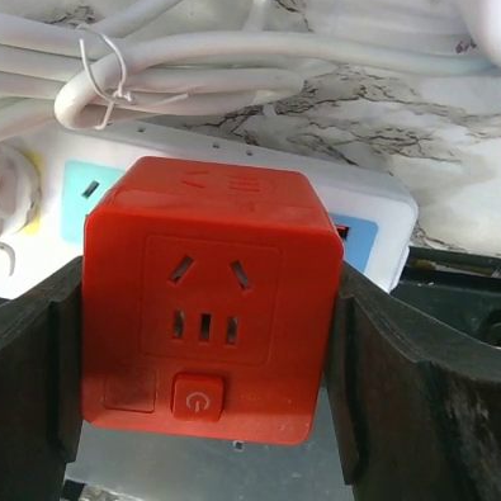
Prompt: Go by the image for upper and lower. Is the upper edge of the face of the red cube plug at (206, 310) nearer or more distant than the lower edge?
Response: nearer

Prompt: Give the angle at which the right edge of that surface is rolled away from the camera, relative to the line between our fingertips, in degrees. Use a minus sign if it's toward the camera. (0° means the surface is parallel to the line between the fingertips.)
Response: -2

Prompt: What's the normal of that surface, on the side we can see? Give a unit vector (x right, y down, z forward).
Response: [0.01, 0.34, -0.94]

